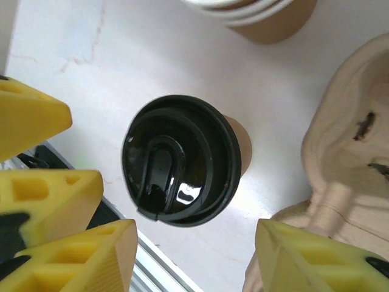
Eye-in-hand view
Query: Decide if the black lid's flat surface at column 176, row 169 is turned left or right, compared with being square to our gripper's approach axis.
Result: left
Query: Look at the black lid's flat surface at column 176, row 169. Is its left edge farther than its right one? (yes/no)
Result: yes
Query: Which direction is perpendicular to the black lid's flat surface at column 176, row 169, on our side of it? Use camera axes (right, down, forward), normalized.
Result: x=-0.42, y=0.05, z=-0.91
